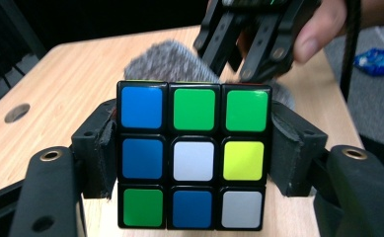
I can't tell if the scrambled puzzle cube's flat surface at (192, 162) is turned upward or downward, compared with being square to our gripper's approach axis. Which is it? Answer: upward
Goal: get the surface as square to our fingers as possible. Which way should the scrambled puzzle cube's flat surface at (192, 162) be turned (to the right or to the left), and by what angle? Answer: turn it 1 degree to the right
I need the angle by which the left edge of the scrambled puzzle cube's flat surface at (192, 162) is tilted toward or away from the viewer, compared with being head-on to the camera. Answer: 4 degrees toward the viewer
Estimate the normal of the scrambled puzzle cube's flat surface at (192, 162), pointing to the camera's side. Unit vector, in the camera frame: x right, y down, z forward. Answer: x=0.06, y=0.06, z=-1.00
